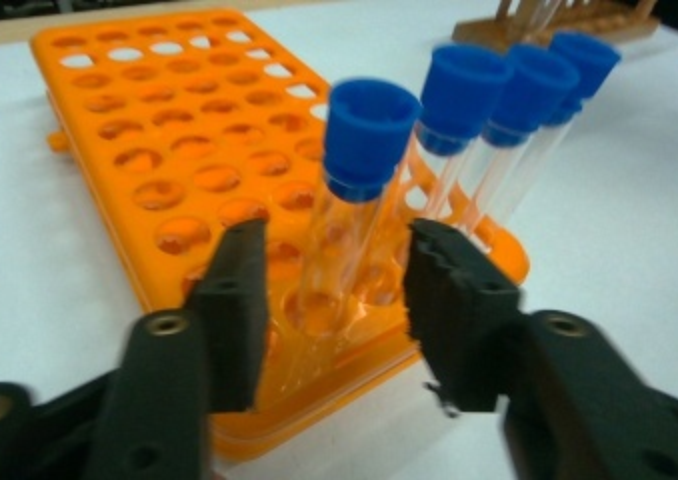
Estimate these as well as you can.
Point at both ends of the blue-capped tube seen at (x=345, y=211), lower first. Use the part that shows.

(x=308, y=335) and (x=384, y=81)

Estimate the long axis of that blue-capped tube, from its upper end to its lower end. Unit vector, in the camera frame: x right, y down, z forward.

(-0.18, 0.60, 0.78)

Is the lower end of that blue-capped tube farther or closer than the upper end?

Farther.

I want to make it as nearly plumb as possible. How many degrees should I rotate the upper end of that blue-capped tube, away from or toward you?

Turn it away from me by 5°.

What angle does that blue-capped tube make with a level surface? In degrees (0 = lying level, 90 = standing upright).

85°.

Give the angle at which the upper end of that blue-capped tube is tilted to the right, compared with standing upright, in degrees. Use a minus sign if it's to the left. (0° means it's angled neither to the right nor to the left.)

2

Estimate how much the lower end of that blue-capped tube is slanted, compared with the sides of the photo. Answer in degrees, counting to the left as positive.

17

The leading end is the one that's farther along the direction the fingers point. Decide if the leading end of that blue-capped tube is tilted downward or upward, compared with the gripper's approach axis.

Down.

